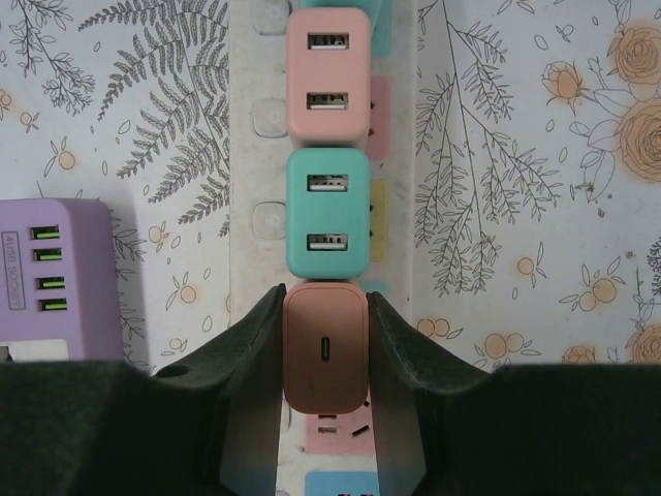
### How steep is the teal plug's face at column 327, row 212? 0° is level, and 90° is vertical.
3°

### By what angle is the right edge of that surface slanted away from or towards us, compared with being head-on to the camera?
0°

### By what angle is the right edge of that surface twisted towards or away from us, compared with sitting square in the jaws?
1° away from us

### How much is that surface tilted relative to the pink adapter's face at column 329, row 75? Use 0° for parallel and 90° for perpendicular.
2°

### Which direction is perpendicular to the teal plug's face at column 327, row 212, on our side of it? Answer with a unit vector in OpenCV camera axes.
(0.01, 0.03, -1.00)

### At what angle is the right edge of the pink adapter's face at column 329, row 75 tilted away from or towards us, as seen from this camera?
0°

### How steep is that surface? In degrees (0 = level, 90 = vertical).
2°

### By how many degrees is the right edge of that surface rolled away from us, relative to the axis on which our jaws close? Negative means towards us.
1

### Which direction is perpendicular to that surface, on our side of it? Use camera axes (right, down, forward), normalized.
(0.00, 0.05, -1.00)

